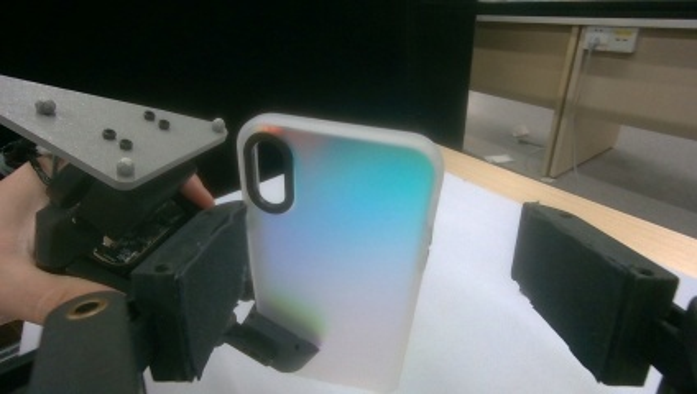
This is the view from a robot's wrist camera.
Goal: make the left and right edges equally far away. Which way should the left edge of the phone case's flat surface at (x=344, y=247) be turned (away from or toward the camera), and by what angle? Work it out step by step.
Normal (right, down, forward): x=-0.18, y=0.48, z=-0.86
Result: Turn it 14° toward the camera
